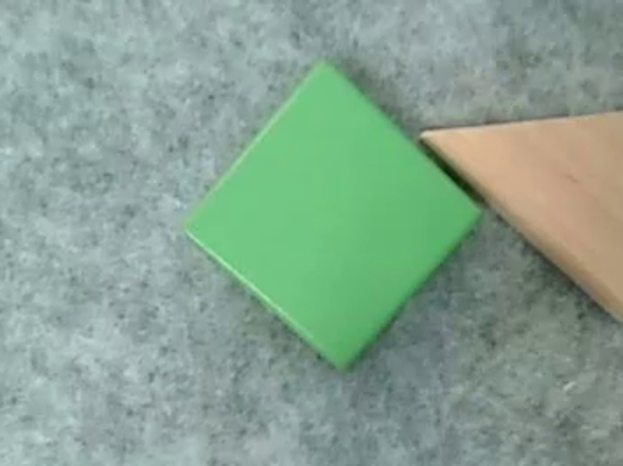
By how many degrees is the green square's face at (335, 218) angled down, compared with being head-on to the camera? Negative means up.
-4

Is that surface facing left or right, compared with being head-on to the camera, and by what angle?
2 deg right

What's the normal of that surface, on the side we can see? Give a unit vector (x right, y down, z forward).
[0.01, -0.06, -1.00]

